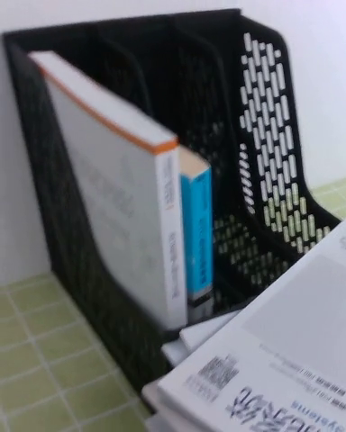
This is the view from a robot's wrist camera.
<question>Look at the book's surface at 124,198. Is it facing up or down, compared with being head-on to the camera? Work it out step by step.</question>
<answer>Normal (right, down, forward): [-0.81, 0.39, -0.44]
Result: Down</answer>
